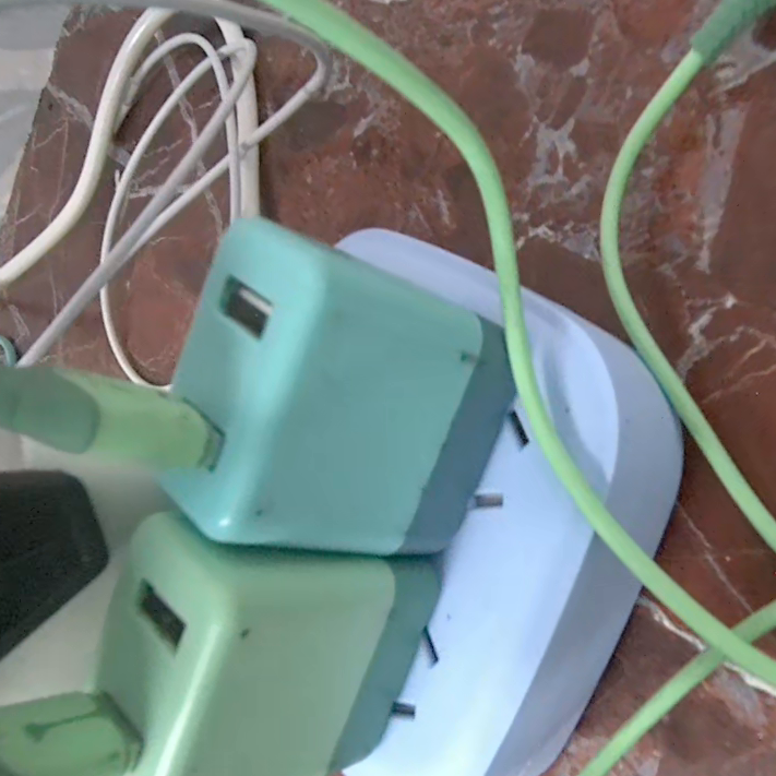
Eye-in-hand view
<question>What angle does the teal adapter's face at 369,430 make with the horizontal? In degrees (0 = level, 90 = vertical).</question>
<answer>84°</answer>
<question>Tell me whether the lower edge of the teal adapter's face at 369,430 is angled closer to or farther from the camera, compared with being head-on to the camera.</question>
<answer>farther</answer>
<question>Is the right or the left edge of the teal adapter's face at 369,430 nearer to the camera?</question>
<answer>left</answer>
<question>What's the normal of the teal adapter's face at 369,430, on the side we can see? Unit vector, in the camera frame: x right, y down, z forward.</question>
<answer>[0.49, 0.38, -0.78]</answer>
